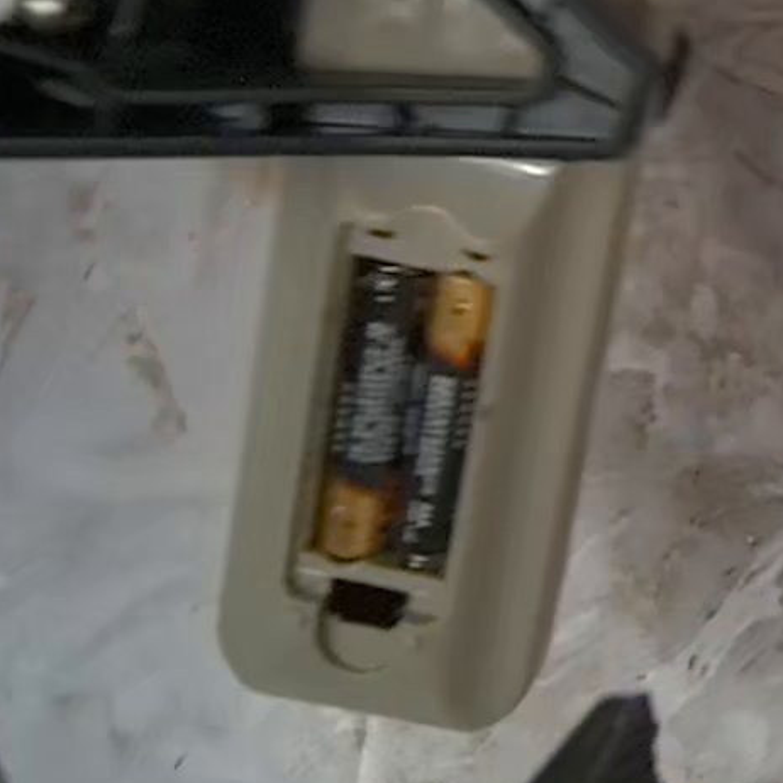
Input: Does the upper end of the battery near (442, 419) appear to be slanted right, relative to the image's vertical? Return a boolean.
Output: True
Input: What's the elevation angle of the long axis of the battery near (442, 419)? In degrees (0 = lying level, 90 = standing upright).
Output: 33 deg
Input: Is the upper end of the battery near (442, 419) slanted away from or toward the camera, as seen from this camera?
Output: Toward
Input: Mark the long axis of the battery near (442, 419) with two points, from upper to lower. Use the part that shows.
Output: (465, 275) and (418, 572)
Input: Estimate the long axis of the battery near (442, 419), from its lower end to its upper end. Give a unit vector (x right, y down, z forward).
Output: x=0.08, y=-0.90, z=-0.43
